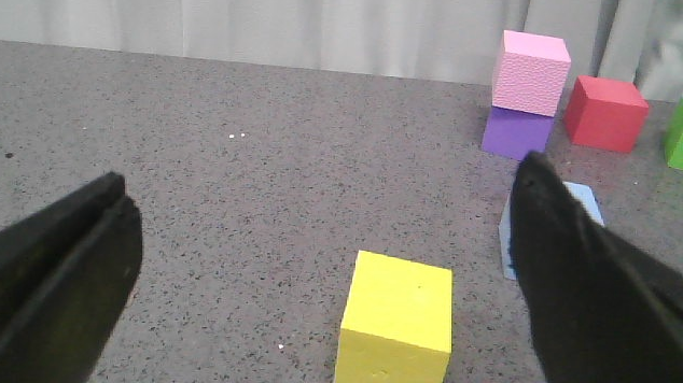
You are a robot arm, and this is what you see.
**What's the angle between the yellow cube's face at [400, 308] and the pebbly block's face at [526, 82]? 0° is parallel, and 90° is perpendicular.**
89 deg.

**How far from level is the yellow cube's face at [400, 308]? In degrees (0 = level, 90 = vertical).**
1 deg.

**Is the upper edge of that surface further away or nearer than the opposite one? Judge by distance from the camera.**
Further away.

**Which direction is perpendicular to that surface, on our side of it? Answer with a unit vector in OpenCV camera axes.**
[0.09, -0.79, -0.61]

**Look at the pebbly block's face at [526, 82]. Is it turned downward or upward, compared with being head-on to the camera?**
Down.

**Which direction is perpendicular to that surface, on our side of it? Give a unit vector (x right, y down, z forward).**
[-0.29, 0.58, -0.76]

